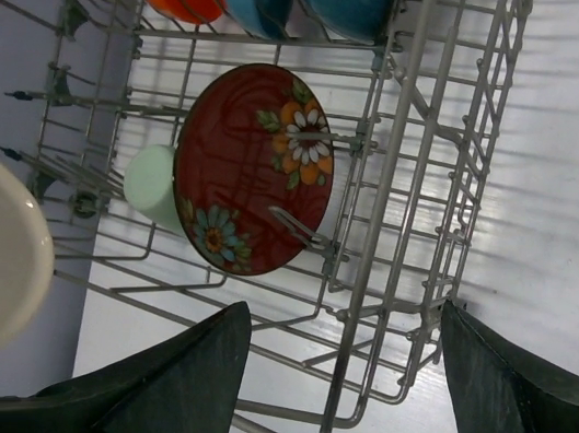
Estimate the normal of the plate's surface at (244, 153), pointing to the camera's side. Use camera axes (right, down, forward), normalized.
(0.70, 0.13, -0.70)

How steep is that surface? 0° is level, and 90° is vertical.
77°

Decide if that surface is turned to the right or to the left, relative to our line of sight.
right

